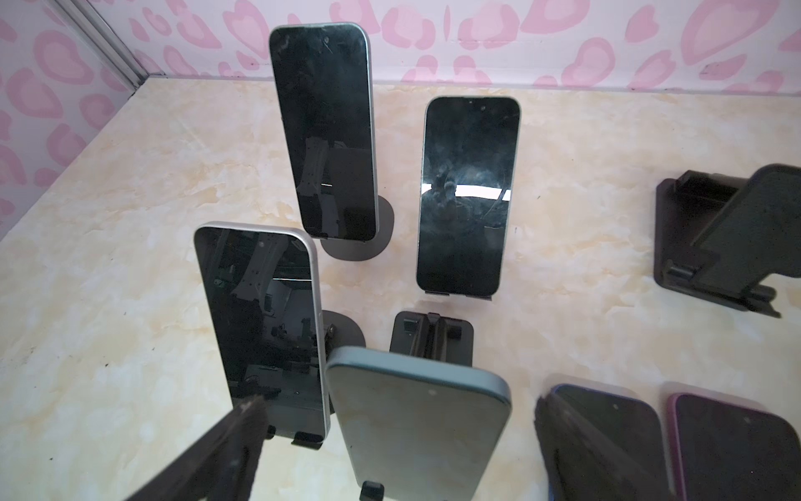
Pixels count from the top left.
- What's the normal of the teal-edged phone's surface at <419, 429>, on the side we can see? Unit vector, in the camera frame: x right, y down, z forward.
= [-0.20, 0.60, -0.78]
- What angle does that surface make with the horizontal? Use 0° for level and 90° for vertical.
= 65°
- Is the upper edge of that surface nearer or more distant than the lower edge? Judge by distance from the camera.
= nearer
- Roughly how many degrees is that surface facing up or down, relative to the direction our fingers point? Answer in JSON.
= {"direction": "down", "degrees": 11}
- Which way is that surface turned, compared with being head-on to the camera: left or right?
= left
